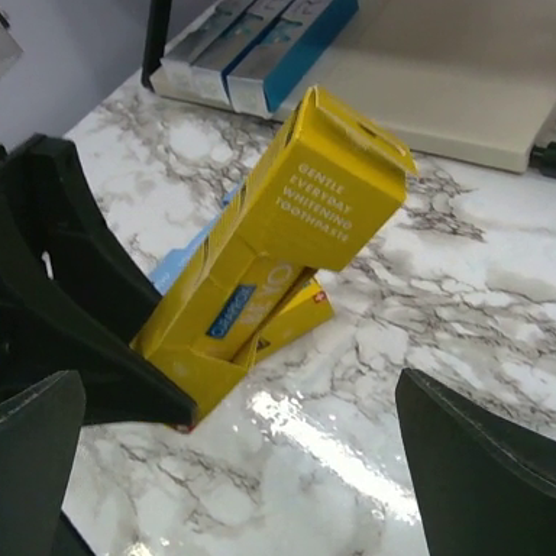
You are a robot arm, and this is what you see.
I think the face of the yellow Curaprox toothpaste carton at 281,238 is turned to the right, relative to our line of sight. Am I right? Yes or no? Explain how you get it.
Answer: Normal (right, down, forward): [-0.15, 0.65, -0.74]
Result: No
